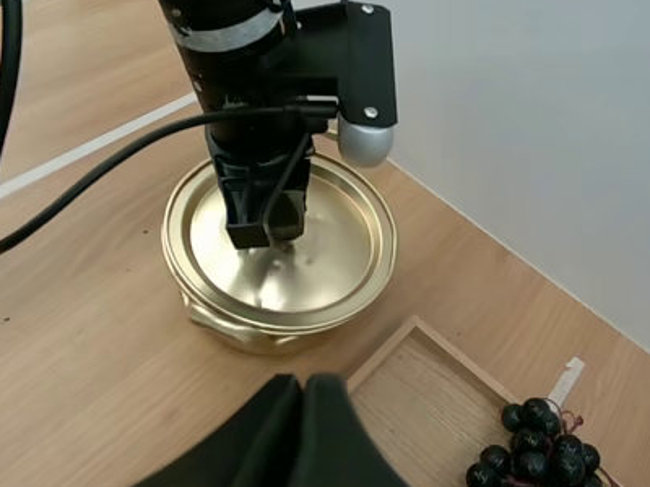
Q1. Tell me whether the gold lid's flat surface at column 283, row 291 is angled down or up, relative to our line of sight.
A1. Up.

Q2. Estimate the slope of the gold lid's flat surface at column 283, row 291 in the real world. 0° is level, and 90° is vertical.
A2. 0 degrees.

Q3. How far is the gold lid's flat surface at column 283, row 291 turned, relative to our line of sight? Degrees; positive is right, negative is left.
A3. 8

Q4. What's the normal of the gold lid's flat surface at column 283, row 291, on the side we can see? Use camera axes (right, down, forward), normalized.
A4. [0.17, -0.61, -0.77]

